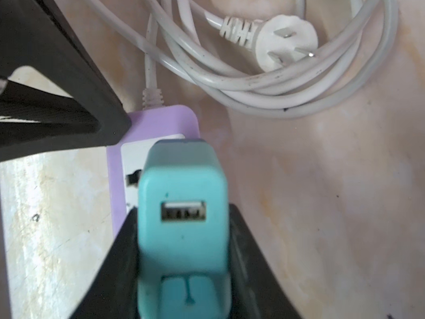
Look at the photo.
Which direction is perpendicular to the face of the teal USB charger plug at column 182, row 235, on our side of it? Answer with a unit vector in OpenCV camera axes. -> (0.13, 0.23, -0.96)
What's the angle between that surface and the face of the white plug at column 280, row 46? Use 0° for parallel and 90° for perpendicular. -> 15 degrees.
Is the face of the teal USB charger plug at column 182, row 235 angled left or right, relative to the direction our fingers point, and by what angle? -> 1 degree right.
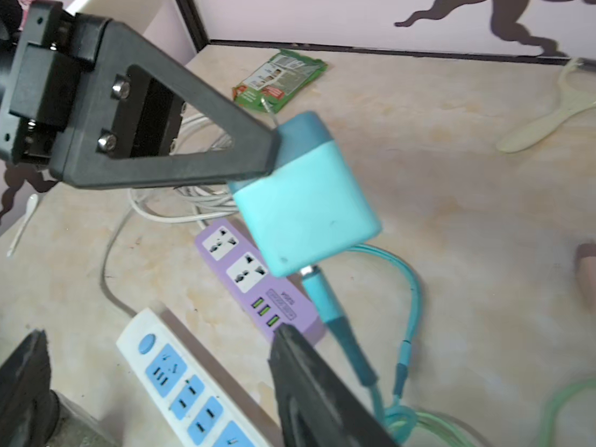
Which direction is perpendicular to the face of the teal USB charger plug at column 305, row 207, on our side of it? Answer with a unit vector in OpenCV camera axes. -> (-0.06, 0.10, -0.99)
